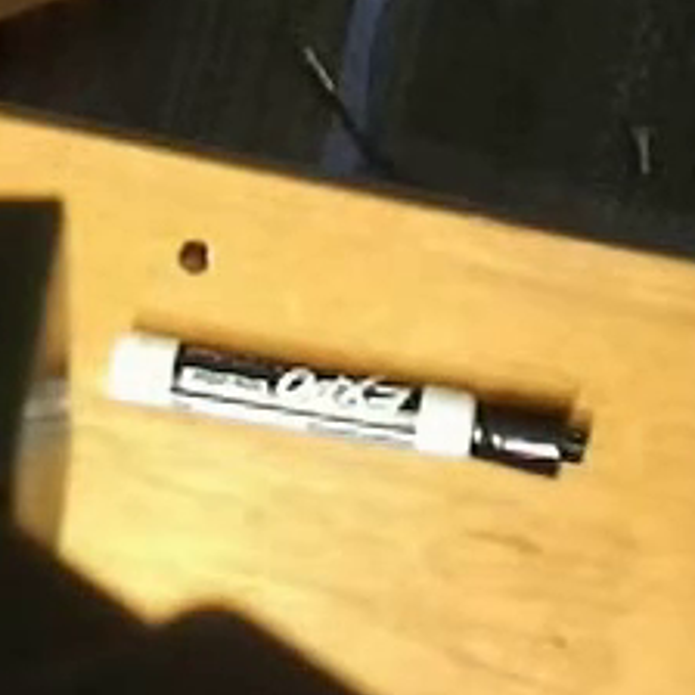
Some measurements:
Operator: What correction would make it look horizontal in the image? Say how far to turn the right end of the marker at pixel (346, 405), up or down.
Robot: Turn it up by 10 degrees.
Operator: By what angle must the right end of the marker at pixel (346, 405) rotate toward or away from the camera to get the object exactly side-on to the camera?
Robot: Turn it away from the camera by 6 degrees.
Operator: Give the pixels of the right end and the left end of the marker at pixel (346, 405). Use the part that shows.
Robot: (586, 447) and (109, 363)
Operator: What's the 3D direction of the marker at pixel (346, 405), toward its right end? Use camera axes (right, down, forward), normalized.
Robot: [0.98, 0.16, -0.11]
